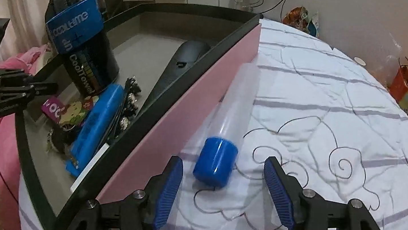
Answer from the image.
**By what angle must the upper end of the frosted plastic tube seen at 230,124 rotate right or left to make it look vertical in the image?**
Turn it left by 20°.

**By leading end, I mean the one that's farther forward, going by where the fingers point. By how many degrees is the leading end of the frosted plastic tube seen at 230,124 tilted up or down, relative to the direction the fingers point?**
Up by 33°.

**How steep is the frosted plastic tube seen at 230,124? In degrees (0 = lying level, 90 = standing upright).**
3°.

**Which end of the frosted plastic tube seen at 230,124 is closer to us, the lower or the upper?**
The lower end.

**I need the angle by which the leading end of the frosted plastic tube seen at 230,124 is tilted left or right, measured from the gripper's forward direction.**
Right by 20°.

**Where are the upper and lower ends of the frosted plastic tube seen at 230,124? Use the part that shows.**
252,63 and 208,184

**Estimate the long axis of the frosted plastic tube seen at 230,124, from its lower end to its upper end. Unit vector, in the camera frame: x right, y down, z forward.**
[0.36, -0.70, 0.62]

